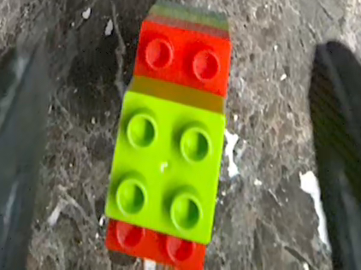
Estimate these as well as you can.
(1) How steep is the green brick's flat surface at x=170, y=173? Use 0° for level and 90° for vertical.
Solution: 3°
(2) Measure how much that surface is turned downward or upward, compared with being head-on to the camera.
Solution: 17° down
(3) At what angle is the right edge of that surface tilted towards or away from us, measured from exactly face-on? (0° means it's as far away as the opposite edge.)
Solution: 7° towards
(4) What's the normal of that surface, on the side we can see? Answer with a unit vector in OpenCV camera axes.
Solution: [-0.10, 0.24, -0.97]
